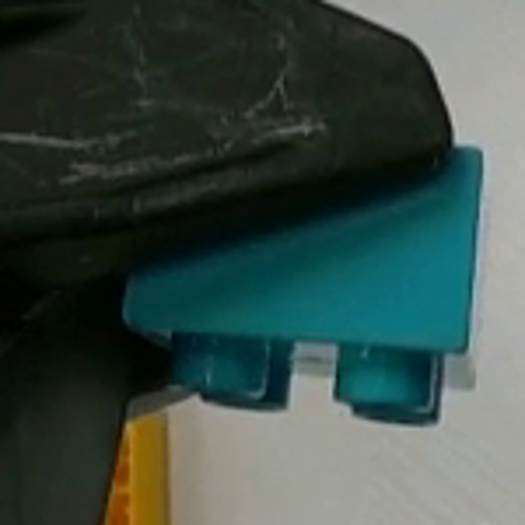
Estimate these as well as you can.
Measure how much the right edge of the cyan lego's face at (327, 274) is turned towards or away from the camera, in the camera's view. 5 degrees towards.
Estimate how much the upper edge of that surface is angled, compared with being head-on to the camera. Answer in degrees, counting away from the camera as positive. 8
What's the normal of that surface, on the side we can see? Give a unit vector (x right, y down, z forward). x=-0.13, y=-0.15, z=-0.98
